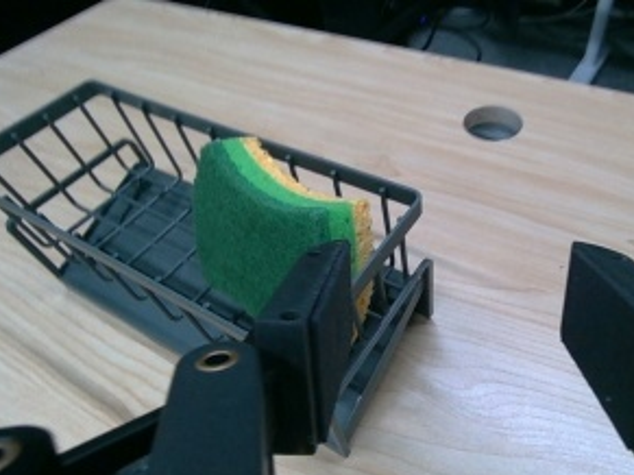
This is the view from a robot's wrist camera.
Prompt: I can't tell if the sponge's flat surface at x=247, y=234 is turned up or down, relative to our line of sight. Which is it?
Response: Down.

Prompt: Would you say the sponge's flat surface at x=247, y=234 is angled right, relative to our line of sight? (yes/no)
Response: No.

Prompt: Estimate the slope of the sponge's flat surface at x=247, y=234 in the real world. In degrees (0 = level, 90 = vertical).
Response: 58 deg.

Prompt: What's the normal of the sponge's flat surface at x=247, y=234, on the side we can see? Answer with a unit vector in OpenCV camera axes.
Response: (-0.75, 0.15, -0.64)

